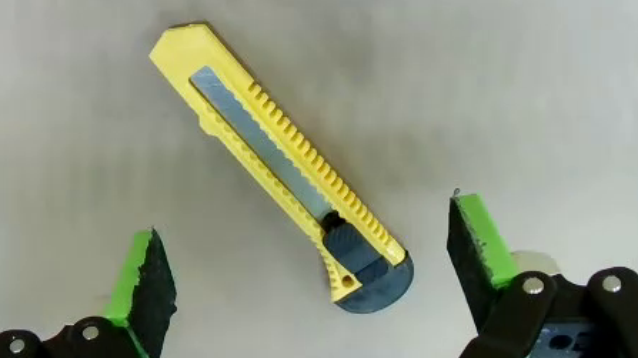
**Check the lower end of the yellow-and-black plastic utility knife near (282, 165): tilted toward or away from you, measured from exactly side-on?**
away from me

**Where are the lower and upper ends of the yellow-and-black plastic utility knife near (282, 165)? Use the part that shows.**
(399, 298) and (167, 28)

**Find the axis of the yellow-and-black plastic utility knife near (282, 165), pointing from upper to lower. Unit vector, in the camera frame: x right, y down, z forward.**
(0.58, 0.69, 0.42)

